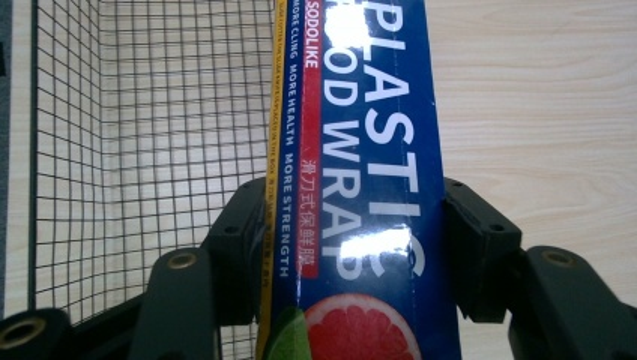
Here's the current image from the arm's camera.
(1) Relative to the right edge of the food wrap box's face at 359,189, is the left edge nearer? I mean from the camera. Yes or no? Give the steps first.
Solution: Normal (right, down, forward): [0.22, -0.29, -0.93]
Result: Yes.
